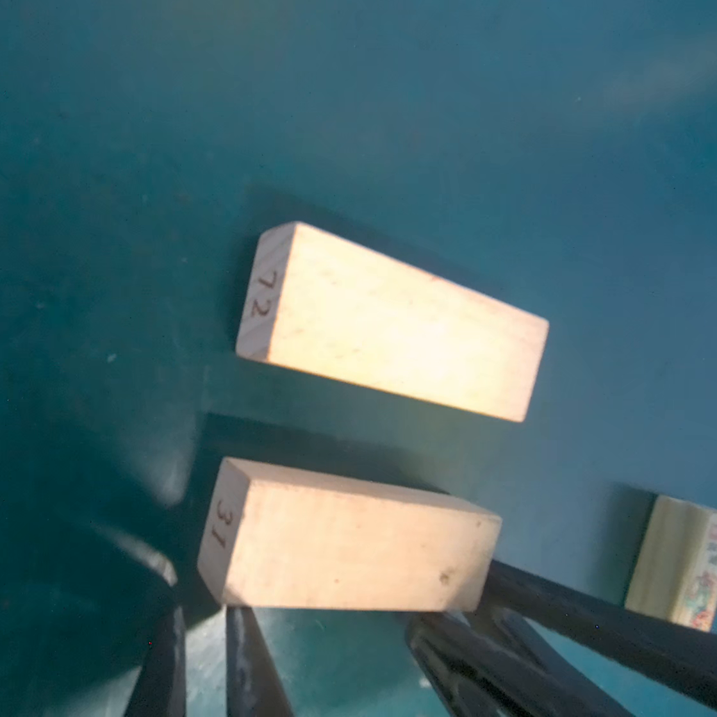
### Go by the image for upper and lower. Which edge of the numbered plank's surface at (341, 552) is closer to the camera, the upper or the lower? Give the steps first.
Normal (right, down, forward): [0.61, 0.14, -0.78]
Result: The upper edge.

